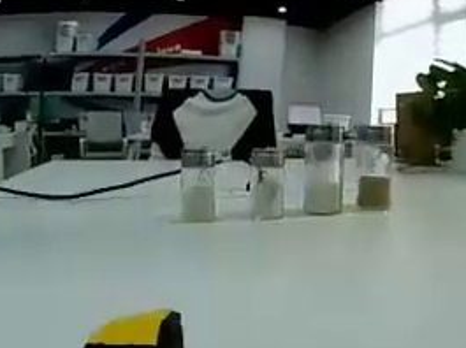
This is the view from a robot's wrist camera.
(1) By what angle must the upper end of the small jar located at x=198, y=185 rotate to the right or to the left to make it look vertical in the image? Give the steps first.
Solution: Ends: upper x=197, y=148; lower x=200, y=222
Result: turn it 2 deg right
